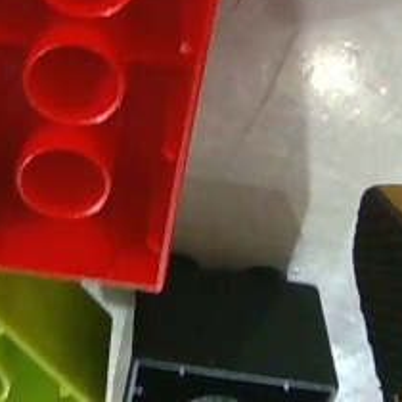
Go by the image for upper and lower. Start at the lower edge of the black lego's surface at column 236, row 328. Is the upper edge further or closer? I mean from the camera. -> further
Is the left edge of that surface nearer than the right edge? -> yes
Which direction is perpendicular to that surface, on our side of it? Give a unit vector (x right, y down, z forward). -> [0.20, -0.74, -0.65]
